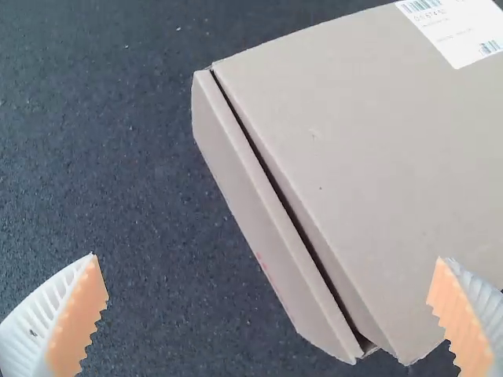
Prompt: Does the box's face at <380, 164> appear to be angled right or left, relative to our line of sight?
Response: right

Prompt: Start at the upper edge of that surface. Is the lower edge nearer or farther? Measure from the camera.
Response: nearer

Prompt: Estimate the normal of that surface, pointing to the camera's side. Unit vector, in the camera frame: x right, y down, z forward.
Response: x=0.08, y=-0.24, z=-0.97

